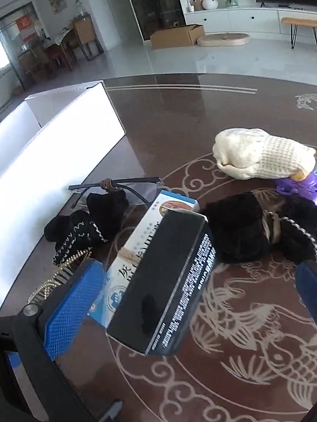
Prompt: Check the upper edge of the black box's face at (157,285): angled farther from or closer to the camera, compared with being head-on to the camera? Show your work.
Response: Normal (right, down, forward): [-0.35, -0.55, -0.76]
Result: farther

